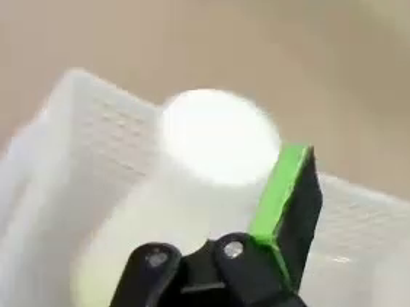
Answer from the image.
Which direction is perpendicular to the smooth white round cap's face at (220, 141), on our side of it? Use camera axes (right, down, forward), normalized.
(0.32, -0.59, -0.74)
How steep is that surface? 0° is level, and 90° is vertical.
3°.
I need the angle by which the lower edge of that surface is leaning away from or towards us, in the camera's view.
40° towards us.
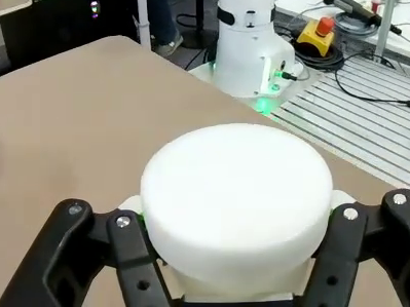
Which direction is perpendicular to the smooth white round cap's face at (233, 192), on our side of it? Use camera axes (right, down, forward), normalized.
(-0.12, -0.76, -0.64)
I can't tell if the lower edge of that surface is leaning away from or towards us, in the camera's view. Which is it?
Towards us.
